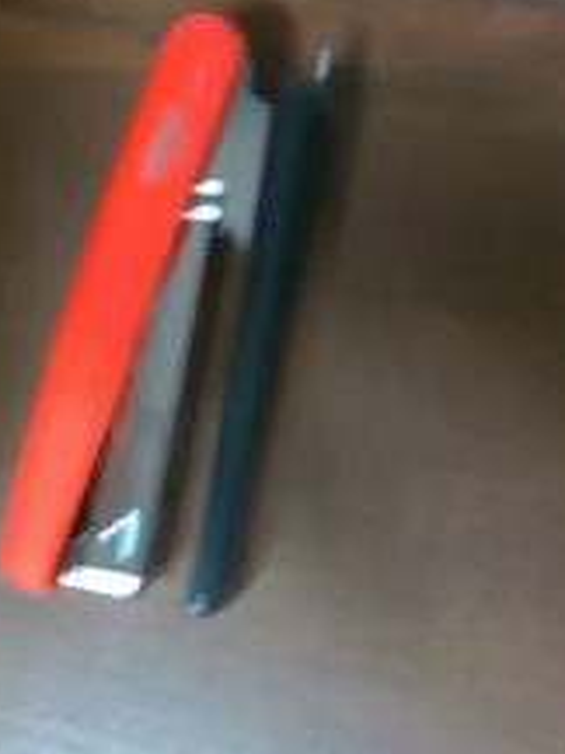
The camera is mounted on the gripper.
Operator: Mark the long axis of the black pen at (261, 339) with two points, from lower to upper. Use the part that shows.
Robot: (207, 616) and (318, 45)
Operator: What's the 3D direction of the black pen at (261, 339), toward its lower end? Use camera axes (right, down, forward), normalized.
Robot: x=-0.18, y=0.98, z=-0.07
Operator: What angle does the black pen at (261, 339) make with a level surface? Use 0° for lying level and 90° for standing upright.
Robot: 2°
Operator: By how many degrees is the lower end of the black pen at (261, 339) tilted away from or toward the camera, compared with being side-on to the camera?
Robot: 6° toward the camera
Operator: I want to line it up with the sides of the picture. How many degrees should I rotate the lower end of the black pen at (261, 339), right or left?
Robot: turn it 11° right
